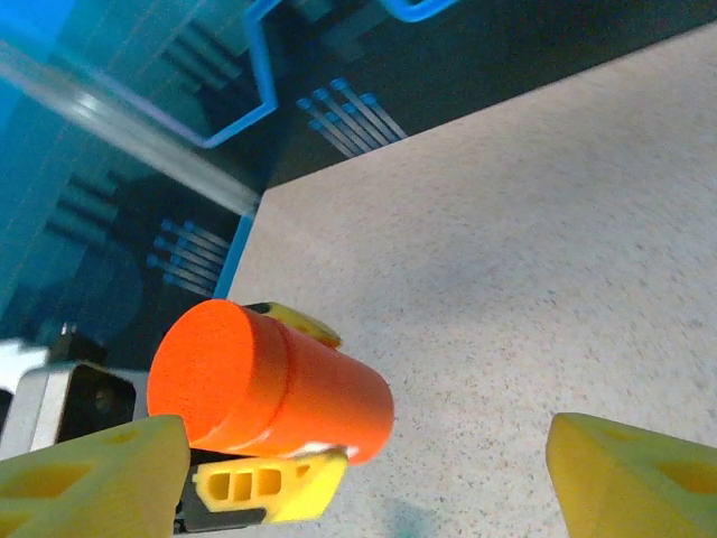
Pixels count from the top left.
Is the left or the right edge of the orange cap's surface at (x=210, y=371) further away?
Left
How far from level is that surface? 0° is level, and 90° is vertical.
19°
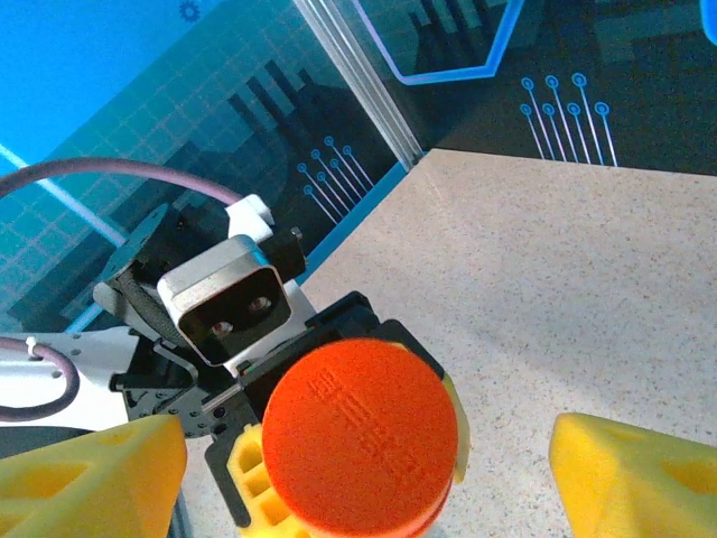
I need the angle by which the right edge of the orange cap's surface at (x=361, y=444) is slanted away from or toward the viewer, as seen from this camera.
3° toward
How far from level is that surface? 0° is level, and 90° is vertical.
32°
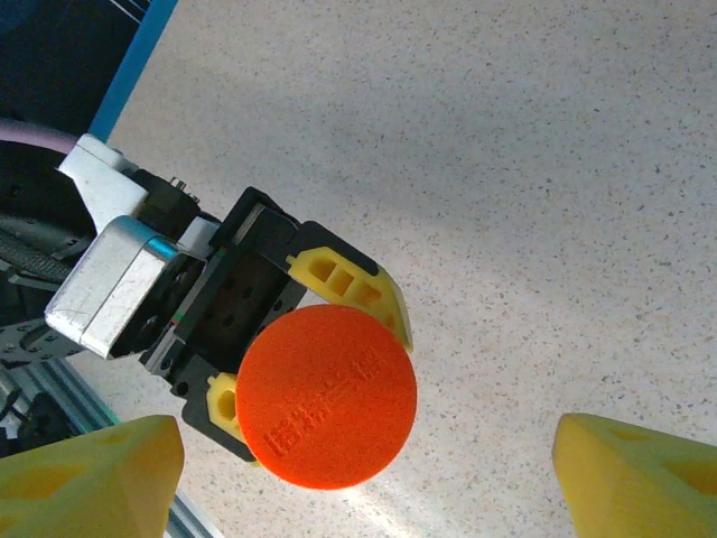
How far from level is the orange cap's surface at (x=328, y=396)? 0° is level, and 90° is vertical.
26°
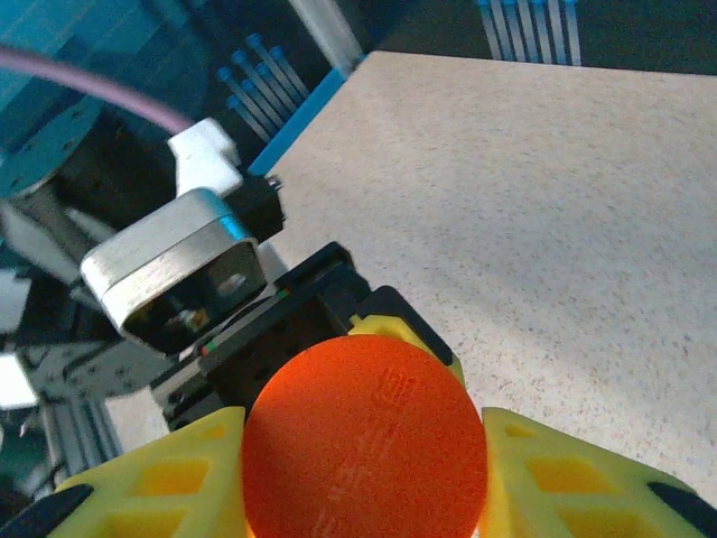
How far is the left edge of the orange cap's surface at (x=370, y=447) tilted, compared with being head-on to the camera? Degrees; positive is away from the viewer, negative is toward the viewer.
-1
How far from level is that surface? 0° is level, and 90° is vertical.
30°
